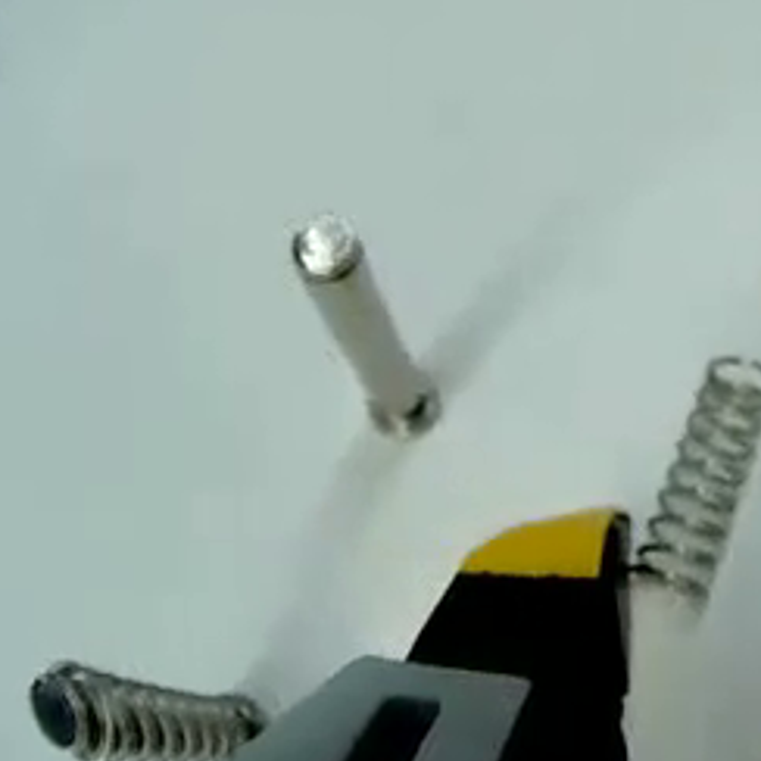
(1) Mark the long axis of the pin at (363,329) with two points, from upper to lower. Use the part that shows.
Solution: (313,221) and (420,433)
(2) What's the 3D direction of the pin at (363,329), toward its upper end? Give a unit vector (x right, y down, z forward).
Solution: x=-0.26, y=-0.44, z=-0.86
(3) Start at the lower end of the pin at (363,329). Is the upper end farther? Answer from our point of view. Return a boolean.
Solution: false
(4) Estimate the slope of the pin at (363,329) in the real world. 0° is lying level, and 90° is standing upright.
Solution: 89°
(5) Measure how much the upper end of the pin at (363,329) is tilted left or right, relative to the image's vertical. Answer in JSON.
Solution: {"direction": "left", "degrees": 27}
